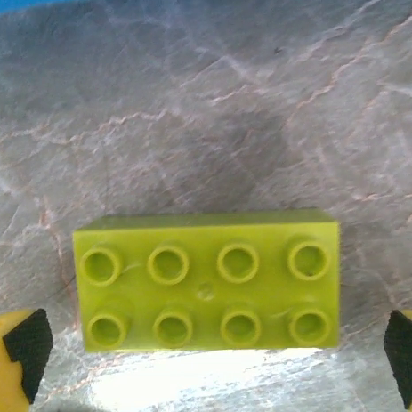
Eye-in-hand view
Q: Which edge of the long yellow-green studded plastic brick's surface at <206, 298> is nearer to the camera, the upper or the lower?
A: The upper edge.
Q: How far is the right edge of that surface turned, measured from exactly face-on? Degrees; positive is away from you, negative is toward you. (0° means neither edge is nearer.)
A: -5
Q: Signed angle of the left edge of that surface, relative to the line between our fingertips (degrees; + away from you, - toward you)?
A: 3
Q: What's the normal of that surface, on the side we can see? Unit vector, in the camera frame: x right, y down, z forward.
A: x=-0.09, y=0.13, z=-0.99
